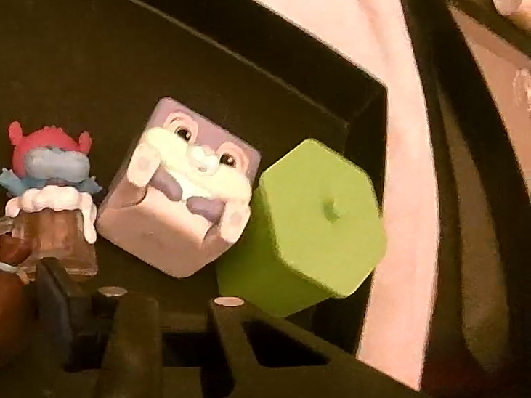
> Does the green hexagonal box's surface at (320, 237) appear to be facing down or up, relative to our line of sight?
up
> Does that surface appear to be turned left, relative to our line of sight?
no
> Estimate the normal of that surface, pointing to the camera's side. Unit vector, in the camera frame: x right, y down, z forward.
(0.50, -0.38, -0.78)
